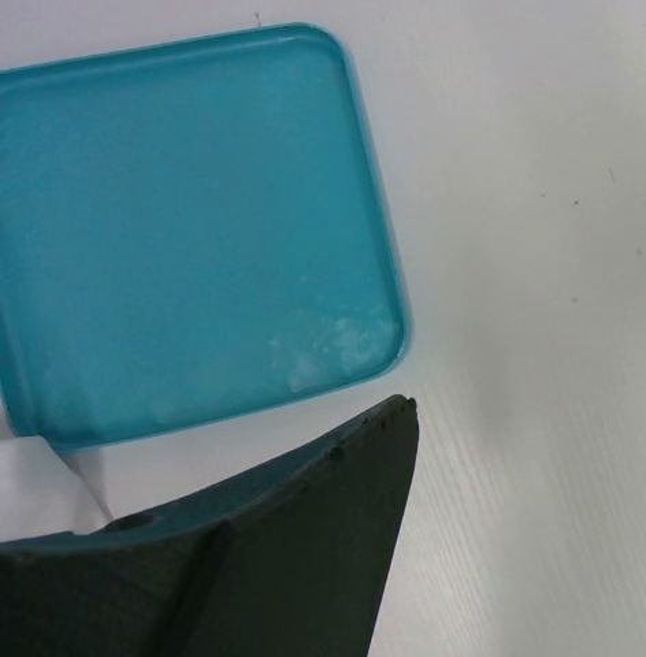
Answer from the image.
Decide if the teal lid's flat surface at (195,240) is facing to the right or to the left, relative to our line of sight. to the left
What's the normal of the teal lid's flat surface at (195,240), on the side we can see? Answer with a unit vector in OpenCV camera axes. x=-0.33, y=-0.07, z=-0.94
